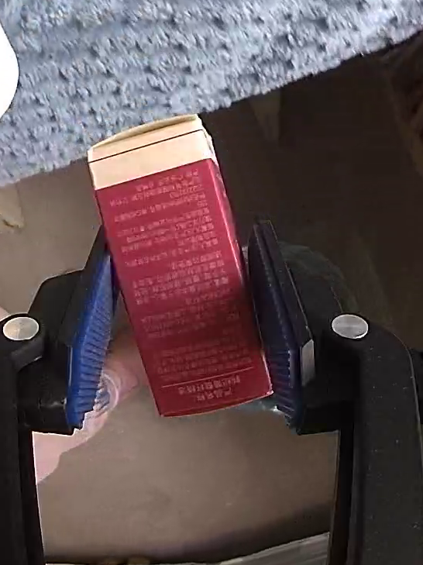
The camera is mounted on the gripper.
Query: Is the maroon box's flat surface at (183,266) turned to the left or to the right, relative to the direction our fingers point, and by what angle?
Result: to the left by 7 degrees
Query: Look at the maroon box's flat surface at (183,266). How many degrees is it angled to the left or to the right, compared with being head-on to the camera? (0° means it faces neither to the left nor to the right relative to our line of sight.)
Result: to the left by 6 degrees
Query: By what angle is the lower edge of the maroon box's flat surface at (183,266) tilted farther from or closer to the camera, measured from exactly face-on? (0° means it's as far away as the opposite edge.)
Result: farther from the camera by 5 degrees
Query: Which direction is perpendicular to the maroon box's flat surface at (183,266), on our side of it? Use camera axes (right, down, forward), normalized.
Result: (-0.04, 0.11, -0.99)
